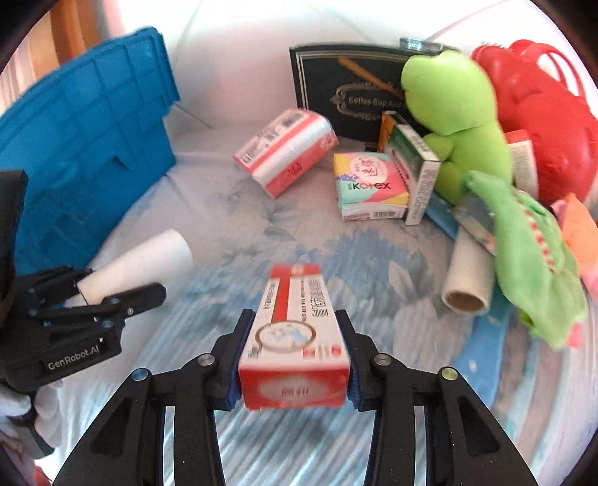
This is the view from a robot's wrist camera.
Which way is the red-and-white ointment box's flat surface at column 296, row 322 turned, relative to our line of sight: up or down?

up

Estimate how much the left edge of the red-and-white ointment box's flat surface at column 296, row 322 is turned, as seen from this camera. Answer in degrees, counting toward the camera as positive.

-3

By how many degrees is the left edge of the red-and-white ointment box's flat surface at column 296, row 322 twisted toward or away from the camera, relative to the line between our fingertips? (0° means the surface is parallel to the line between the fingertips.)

away by 2 degrees

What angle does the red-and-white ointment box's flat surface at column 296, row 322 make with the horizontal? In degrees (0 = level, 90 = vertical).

35 degrees

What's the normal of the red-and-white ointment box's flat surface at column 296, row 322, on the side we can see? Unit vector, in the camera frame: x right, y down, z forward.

[-0.03, -0.96, -0.28]

